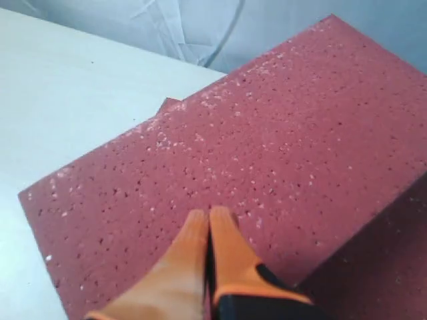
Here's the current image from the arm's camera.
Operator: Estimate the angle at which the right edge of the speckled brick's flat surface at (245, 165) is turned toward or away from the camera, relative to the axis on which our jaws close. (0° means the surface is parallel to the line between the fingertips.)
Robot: Toward the camera by 5°
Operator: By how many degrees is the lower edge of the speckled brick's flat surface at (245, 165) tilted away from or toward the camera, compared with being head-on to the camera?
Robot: Toward the camera by 27°
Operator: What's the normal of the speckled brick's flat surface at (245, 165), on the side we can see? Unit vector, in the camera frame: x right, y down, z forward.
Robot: (-0.05, -0.47, -0.88)
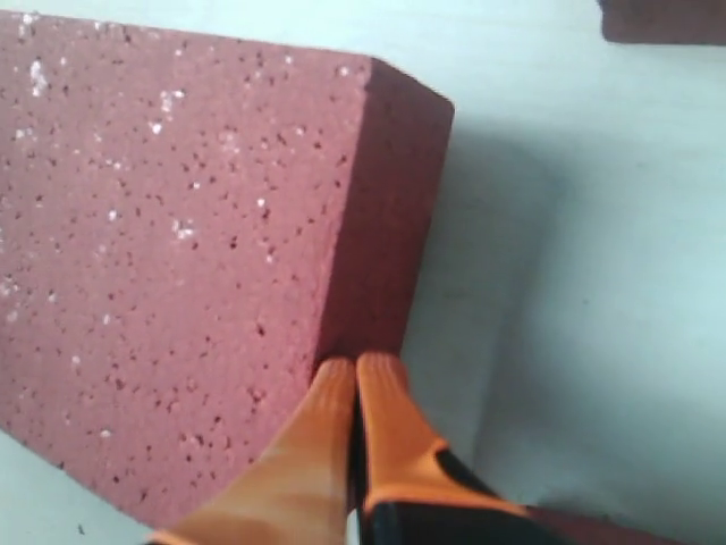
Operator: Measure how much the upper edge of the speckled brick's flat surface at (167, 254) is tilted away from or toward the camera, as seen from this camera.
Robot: 0°
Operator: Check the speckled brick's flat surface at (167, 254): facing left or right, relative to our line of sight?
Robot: Left
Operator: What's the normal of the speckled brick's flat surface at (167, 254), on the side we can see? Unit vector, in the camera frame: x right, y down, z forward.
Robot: (-0.44, 0.03, -0.90)
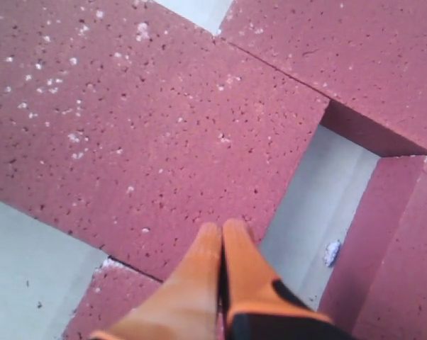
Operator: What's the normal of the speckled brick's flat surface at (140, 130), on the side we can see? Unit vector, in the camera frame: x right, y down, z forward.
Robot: (0.08, -0.01, -1.00)
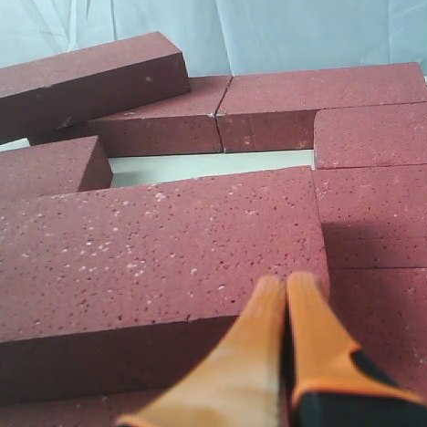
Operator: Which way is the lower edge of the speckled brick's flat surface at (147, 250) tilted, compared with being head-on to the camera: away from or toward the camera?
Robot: Toward the camera
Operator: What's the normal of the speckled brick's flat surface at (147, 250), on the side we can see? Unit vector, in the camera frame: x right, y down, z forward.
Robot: (-0.20, -0.77, -0.60)
